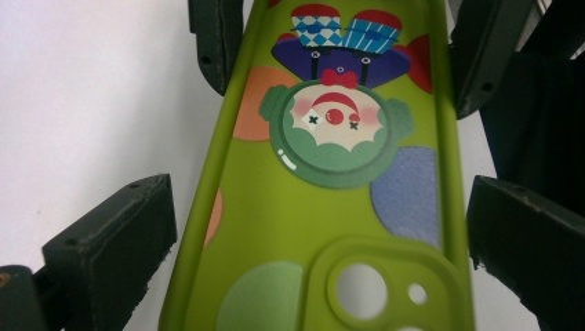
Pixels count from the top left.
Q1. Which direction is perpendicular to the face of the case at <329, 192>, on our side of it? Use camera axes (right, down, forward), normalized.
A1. x=-0.05, y=-0.39, z=-0.92

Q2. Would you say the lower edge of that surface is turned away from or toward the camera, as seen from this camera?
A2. Toward.

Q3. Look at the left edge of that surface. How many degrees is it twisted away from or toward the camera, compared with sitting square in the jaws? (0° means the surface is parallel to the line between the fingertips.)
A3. Away by 3 degrees.

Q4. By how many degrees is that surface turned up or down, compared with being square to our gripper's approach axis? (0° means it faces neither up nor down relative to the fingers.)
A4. Up by 41 degrees.

